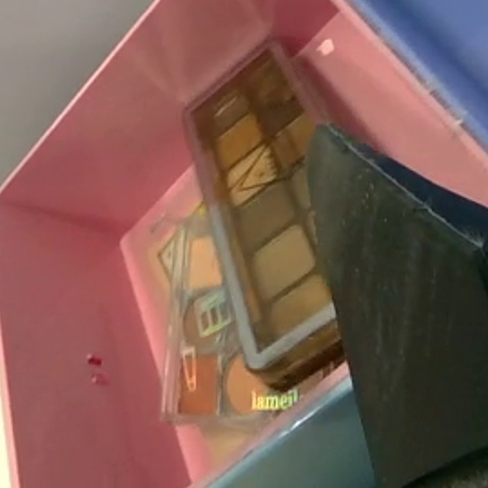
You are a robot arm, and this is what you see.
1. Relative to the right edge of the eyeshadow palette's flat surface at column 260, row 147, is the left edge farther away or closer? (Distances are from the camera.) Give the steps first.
Normal (right, down, forward): [-0.61, -0.41, -0.68]
Result: farther away
